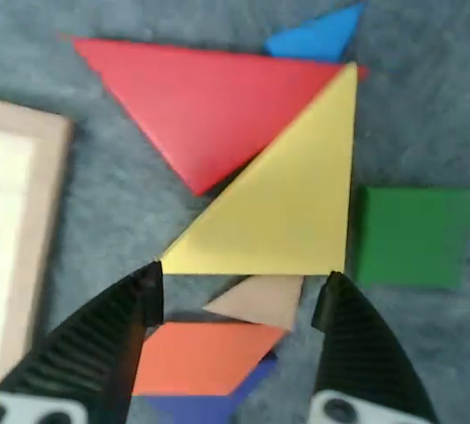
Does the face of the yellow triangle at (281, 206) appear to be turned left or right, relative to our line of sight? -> right
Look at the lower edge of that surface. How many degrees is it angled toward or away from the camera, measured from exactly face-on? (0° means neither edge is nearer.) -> 12° away
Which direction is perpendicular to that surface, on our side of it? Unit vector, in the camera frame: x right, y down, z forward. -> (0.11, 0.22, -0.97)
